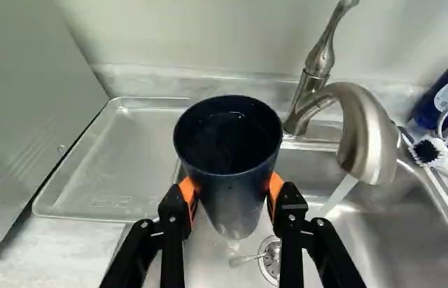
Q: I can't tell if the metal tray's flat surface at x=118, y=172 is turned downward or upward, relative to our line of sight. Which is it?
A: Up
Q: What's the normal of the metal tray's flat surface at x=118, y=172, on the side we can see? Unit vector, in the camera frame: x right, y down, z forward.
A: x=-0.04, y=-0.65, z=-0.76
